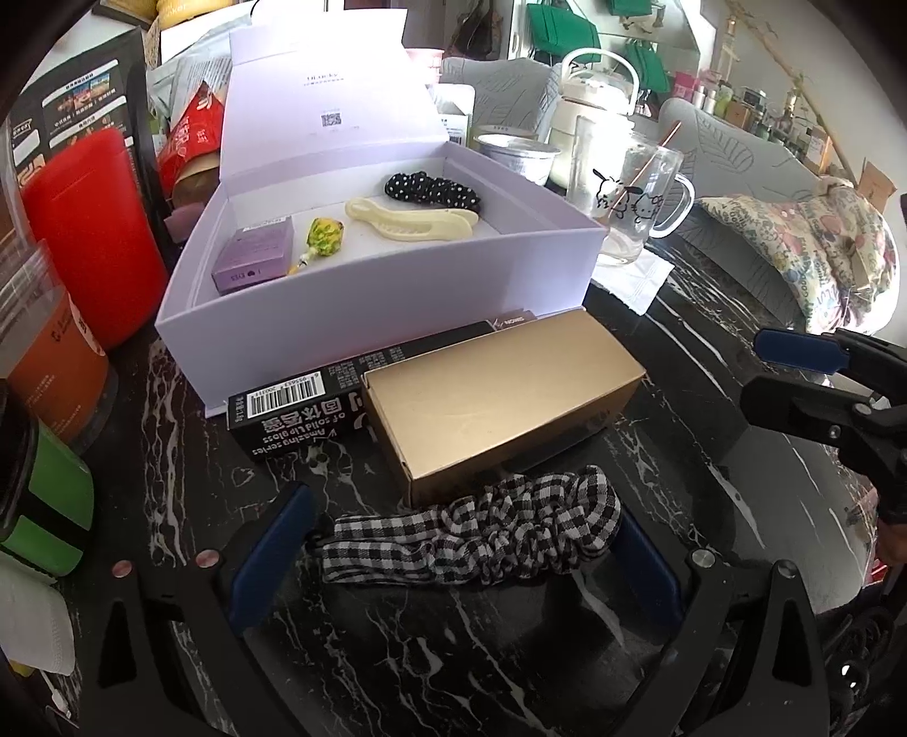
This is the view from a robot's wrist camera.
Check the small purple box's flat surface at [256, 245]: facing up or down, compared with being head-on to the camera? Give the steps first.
Normal (right, down, forward): [0.07, -0.72, -0.69]
Result: up
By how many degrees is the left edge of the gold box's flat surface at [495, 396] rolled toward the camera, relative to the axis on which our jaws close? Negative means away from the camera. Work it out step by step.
Normal (right, down, forward): [0.07, -0.66, -0.75]
Line between the fingertips: [1.00, 0.01, 0.02]
Result: 3
